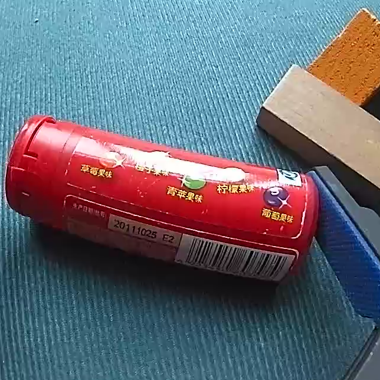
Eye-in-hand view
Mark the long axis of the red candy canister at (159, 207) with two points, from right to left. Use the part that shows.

(315, 237) and (7, 159)

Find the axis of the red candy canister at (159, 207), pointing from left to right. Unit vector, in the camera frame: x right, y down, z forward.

[0.97, 0.24, 0.01]

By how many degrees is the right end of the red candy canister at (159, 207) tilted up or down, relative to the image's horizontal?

14° down.

